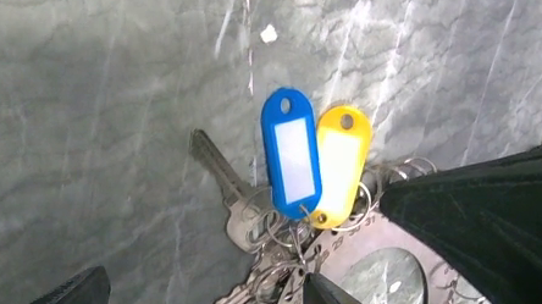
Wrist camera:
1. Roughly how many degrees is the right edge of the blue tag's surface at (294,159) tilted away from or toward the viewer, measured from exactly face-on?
37° away
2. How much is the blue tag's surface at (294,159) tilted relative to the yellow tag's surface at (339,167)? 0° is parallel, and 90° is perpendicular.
19°
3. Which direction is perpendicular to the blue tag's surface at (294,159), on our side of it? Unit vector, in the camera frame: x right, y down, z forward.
[0.56, 0.03, -0.83]
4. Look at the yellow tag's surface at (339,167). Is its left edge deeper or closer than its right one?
closer
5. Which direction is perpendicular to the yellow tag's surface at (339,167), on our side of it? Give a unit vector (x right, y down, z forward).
[0.27, -0.01, -0.96]
